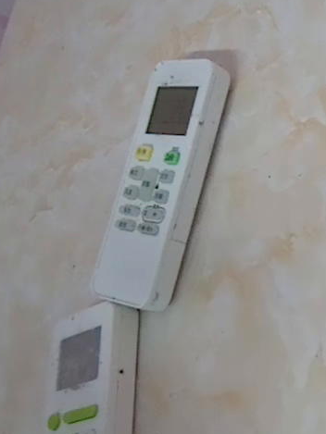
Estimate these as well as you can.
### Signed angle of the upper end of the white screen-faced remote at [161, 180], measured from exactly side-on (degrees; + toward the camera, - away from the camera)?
-11

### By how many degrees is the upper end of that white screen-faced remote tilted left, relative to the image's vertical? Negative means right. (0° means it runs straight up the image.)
-14

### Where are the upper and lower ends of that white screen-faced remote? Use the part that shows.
[191, 54] and [130, 307]

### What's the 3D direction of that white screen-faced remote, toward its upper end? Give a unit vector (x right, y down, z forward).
x=0.23, y=-0.96, z=0.14

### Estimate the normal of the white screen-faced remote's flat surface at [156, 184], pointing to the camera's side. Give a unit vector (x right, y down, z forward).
x=-0.80, y=-0.26, z=-0.54

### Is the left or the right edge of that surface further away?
Left.

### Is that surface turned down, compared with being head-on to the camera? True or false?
False.

